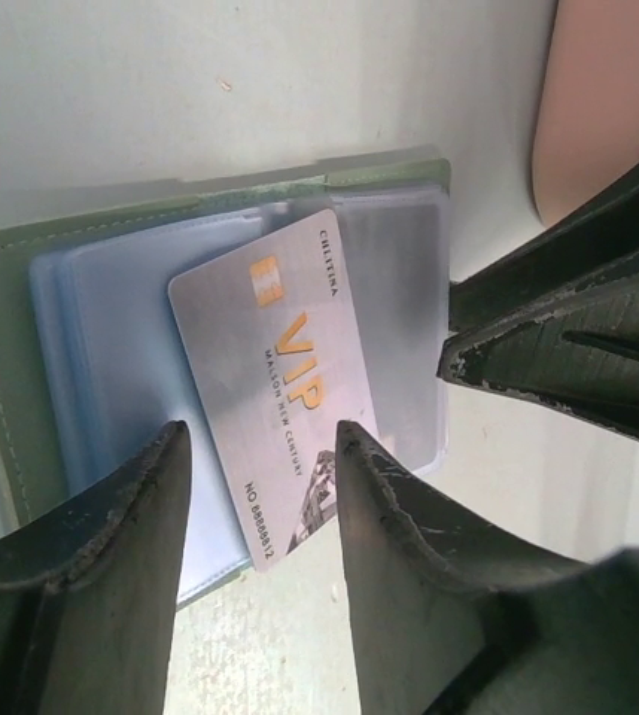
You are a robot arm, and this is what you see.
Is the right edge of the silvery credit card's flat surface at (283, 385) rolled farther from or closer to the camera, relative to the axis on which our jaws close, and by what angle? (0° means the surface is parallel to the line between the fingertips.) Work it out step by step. Normal (right, down, forward): (0.68, 0.17, -0.71)
Line between the fingertips: (1.00, -0.01, 0.08)
Result: 38 deg farther from the camera.
